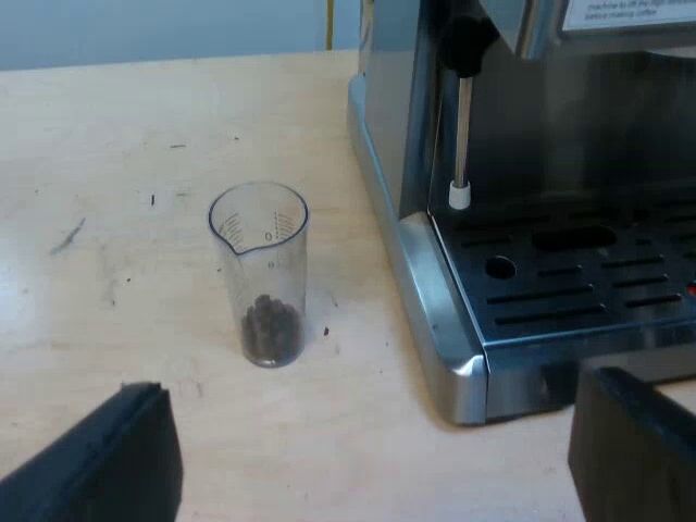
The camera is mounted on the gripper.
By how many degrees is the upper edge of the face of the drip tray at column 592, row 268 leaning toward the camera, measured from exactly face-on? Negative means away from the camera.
-45
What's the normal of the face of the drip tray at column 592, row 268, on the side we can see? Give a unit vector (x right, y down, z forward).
[0.03, -0.69, -0.72]
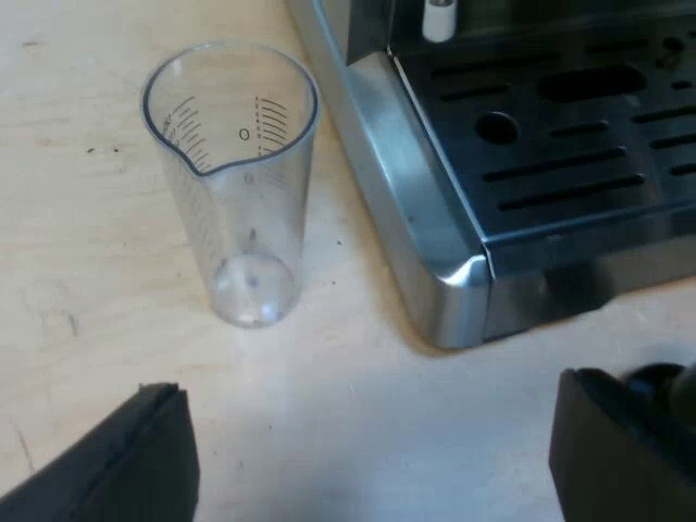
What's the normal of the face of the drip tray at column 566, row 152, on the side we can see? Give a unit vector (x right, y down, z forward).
[0.08, -0.55, -0.83]
